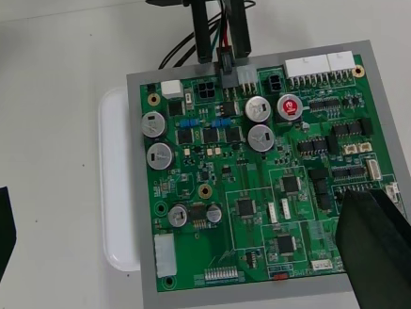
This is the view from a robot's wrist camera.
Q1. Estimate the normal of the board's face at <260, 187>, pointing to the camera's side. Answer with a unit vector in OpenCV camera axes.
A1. x=-0.06, y=-0.01, z=-1.00

